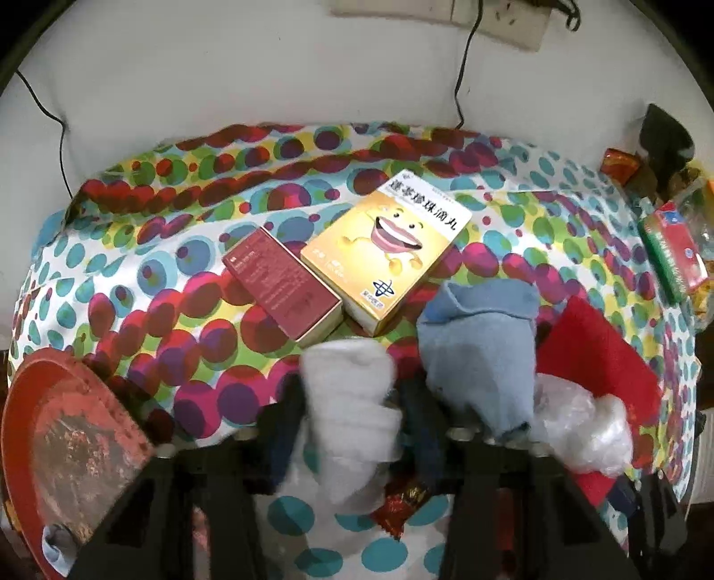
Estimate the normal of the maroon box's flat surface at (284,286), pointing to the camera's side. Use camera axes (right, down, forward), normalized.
[0.02, -0.39, -0.92]
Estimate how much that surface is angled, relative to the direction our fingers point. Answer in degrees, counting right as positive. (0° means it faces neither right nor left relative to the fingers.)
-1
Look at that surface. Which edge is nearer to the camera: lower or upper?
lower
